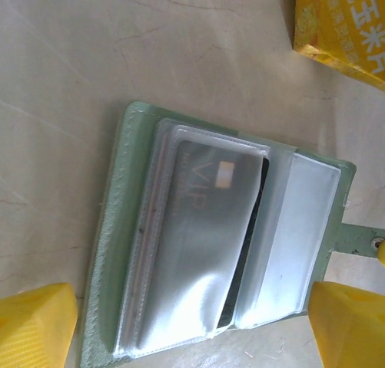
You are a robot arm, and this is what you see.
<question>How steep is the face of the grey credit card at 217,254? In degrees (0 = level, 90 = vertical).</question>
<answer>4°.</answer>
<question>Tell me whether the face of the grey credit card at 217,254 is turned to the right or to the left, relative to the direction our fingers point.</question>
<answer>To the right.</answer>
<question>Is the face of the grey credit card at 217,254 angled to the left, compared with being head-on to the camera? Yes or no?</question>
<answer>No.</answer>
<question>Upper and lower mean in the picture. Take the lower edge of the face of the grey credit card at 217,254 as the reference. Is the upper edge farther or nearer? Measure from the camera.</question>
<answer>Nearer.</answer>
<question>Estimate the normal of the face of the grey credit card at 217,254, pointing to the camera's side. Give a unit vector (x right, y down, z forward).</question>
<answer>[0.58, 0.25, -0.77]</answer>
